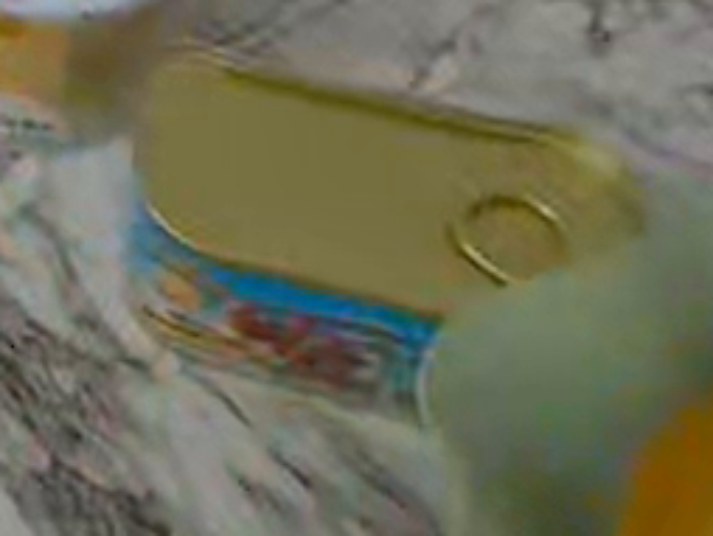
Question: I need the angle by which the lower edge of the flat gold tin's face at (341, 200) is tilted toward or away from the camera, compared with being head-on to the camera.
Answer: 25° toward

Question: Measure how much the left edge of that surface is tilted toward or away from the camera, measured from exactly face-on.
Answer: 10° toward

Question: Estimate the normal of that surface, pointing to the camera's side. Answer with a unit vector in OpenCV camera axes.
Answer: (0.17, -0.40, -0.90)

